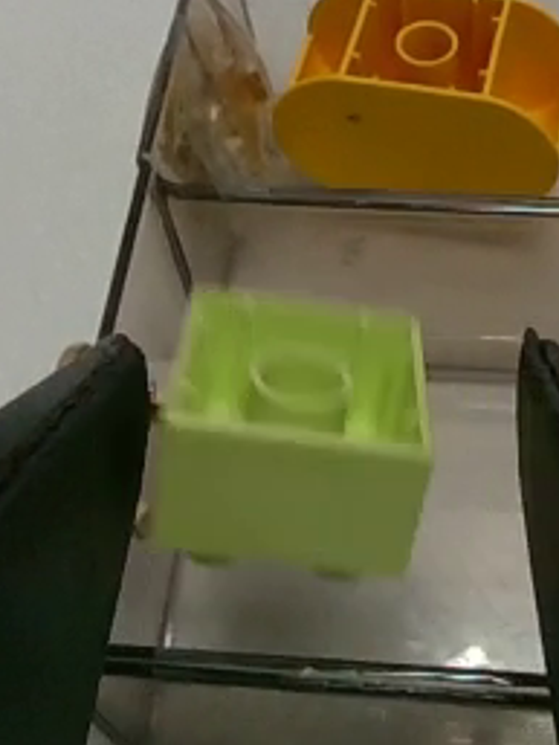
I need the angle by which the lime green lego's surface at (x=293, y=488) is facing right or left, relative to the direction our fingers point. 7° left.
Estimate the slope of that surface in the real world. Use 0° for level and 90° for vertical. 65°.
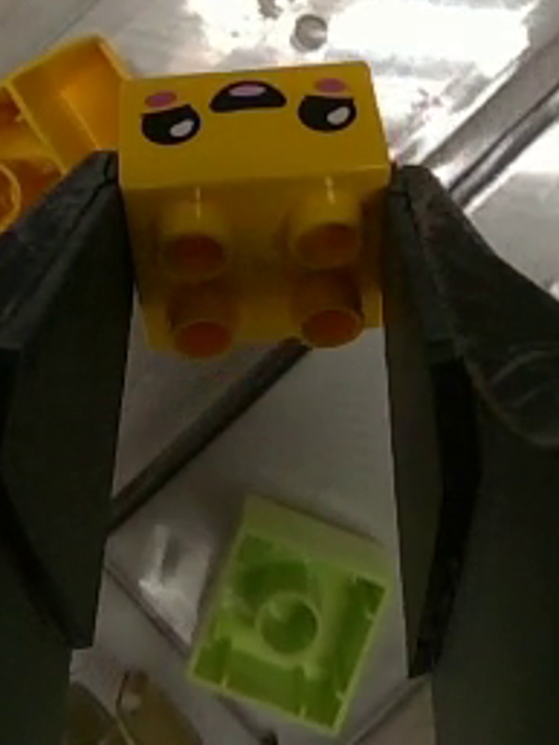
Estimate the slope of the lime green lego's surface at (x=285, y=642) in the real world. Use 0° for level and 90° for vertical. 4°.
